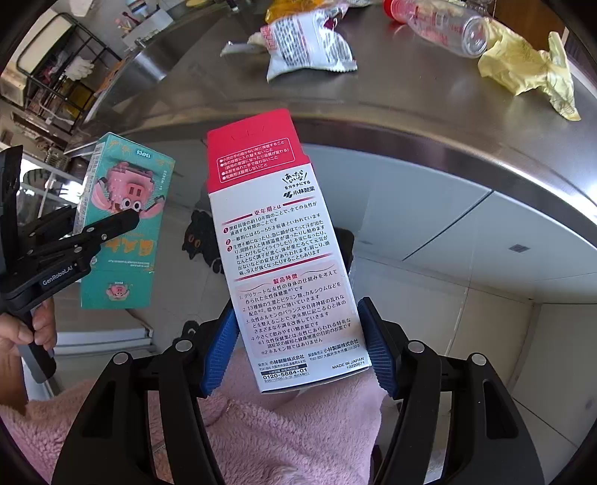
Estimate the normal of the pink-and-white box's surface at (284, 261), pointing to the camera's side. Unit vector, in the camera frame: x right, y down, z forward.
(-0.05, -0.17, -0.99)

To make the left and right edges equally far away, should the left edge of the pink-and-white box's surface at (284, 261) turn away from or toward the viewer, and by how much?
turn it 6 degrees toward the viewer

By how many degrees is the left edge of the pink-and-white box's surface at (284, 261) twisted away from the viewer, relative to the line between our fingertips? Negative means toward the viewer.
3

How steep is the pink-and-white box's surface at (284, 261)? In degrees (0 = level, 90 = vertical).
13 degrees

